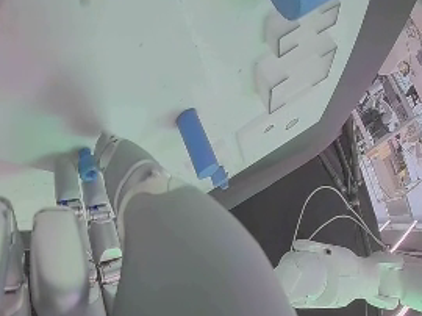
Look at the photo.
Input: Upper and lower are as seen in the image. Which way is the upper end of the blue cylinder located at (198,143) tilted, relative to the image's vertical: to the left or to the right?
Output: to the left
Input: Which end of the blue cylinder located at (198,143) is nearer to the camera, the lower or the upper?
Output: the lower end
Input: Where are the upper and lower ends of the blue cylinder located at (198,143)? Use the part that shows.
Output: (183,112) and (211,175)
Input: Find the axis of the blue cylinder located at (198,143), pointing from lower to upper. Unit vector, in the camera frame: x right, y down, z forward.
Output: [-0.44, -0.80, 0.41]
